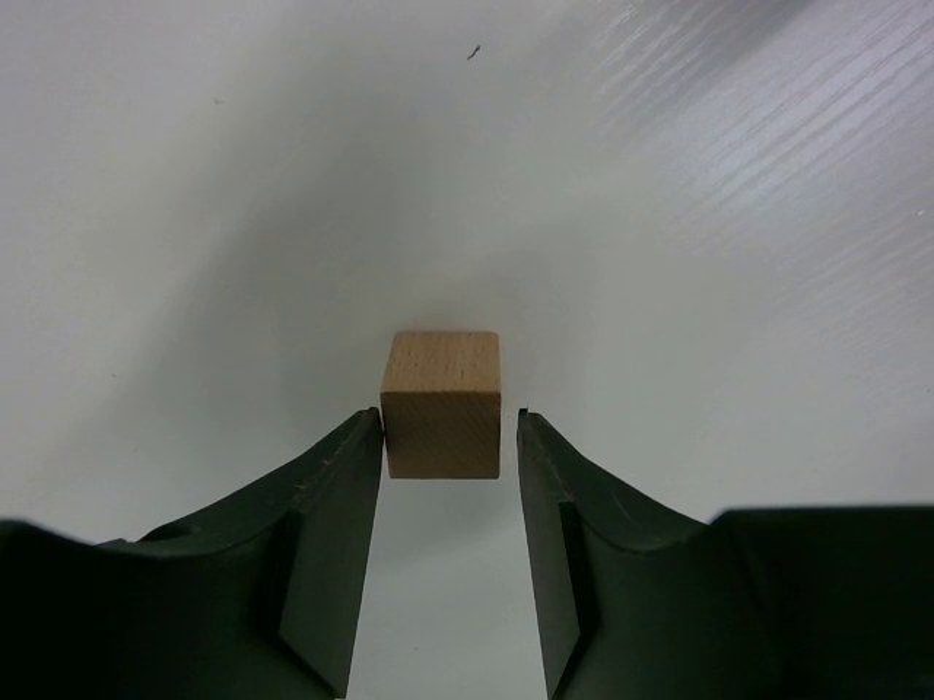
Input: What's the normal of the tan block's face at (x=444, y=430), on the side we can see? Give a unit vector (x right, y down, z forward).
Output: (-0.03, 0.50, -0.86)
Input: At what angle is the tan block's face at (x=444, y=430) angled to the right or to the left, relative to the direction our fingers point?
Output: left by 2 degrees
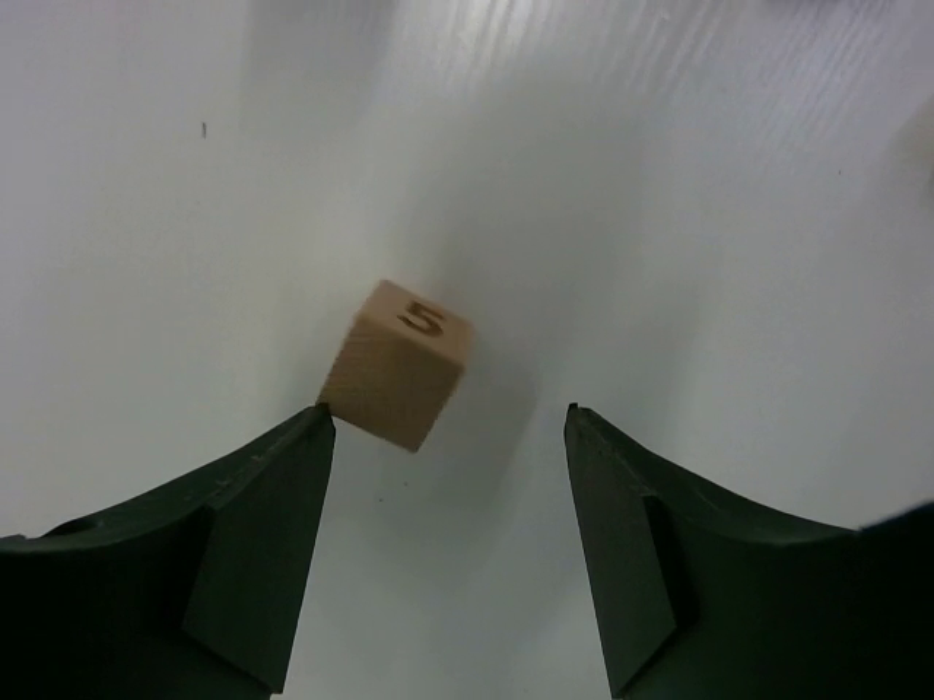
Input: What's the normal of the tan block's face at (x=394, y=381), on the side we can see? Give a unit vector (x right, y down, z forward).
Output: (-0.09, 0.38, -0.92)
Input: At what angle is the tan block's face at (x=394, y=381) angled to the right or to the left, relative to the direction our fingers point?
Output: left by 6 degrees
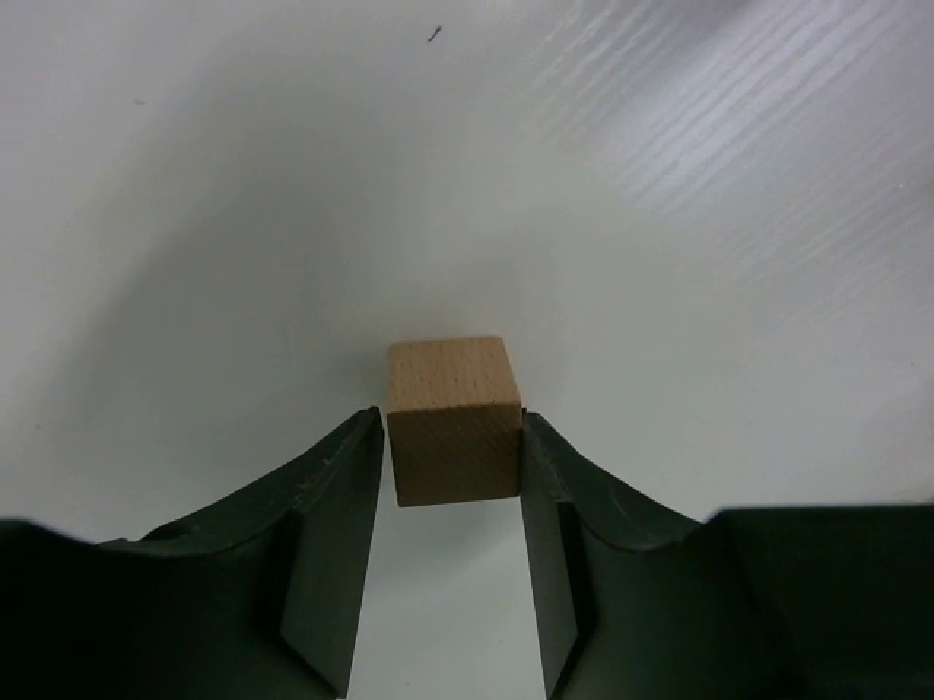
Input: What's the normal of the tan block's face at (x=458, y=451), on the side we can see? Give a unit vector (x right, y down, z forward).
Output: (0.12, 0.44, -0.89)
